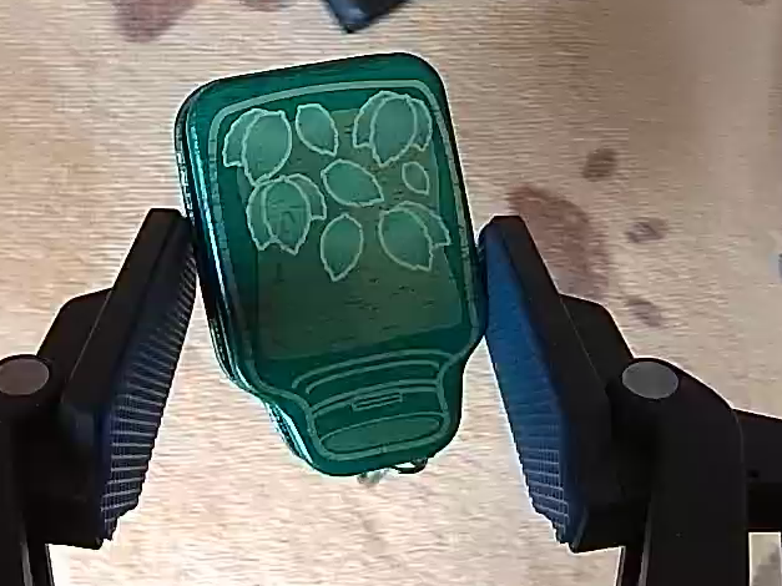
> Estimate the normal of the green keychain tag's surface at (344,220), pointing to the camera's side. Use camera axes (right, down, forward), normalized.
[0.21, 0.14, -0.97]
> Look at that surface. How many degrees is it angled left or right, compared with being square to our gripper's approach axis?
Right by 8°.
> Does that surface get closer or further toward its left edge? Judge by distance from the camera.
Closer.
